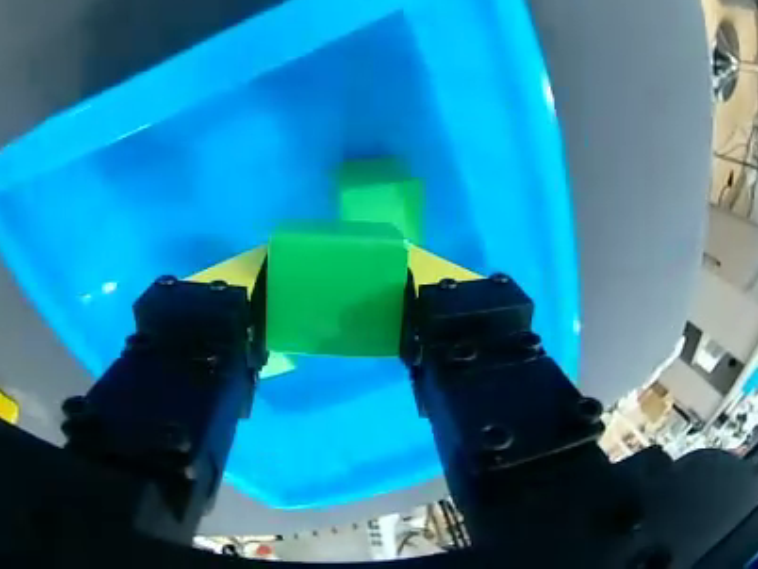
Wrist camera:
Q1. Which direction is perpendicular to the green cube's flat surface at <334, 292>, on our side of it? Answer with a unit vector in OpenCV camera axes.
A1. x=0.07, y=0.31, z=-0.95

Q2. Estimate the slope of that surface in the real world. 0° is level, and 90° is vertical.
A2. 20 deg.

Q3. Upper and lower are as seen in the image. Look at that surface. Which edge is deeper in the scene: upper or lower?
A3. The lower edge.

